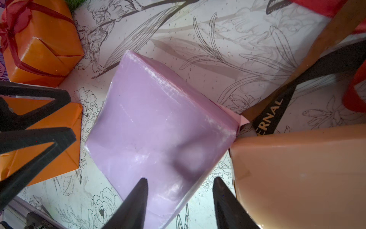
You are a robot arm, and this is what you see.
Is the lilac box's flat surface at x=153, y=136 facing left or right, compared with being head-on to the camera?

Left.

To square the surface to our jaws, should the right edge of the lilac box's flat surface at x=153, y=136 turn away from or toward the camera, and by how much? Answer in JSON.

{"turn": "away", "degrees": 23}

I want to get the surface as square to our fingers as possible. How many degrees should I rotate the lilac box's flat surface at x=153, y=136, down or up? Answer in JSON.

{"turn": "down", "degrees": 25}

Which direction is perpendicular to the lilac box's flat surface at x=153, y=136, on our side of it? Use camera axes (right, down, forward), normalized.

[-0.37, 0.04, -0.93]

